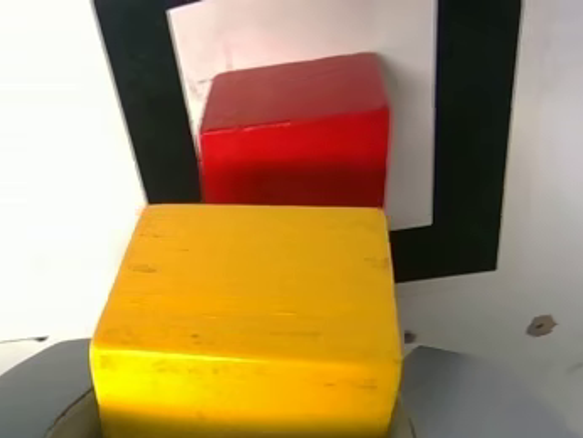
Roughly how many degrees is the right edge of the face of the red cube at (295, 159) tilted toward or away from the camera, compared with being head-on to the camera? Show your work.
Normal (right, down, forward): [0.03, 0.44, -0.90]
Result: away by 2°
